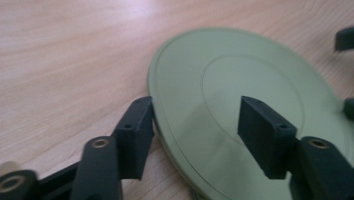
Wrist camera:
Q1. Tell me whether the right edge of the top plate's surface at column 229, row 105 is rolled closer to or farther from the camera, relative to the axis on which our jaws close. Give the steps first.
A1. Normal (right, down, forward): [0.19, -0.48, -0.86]
Line between the fingertips: [1.00, 0.00, 0.00]
Result: farther from the camera

